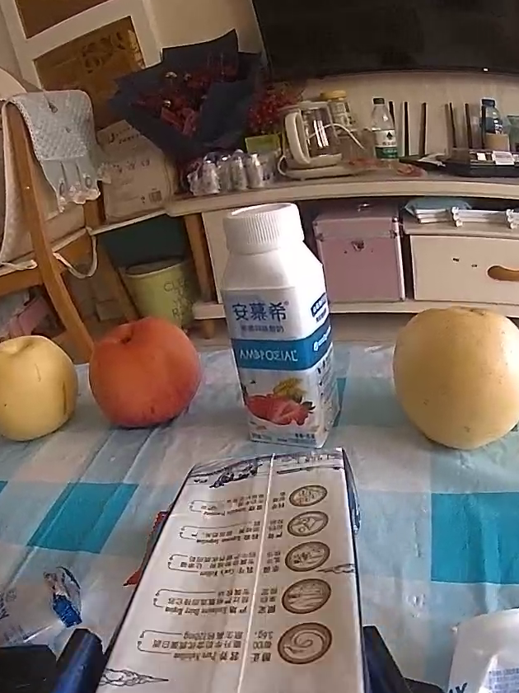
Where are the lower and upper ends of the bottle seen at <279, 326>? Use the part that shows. <294, 449> and <260, 205>
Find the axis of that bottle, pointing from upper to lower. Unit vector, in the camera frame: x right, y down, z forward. (0.14, 0.94, 0.32)
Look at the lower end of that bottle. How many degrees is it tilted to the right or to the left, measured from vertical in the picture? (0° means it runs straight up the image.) right by 8 degrees
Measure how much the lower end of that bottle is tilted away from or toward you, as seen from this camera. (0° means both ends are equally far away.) away by 18 degrees
